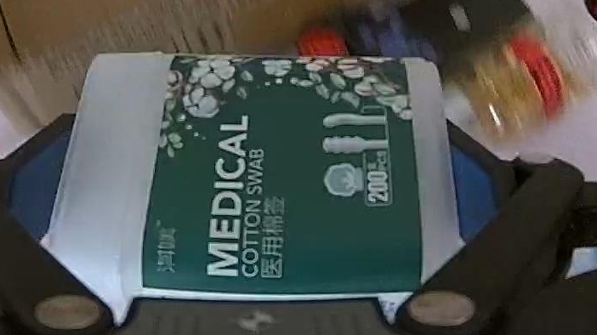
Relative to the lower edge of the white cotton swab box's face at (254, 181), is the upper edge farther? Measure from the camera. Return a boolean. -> True
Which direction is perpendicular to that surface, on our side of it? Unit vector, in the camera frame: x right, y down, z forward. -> [0.03, -0.39, -0.92]
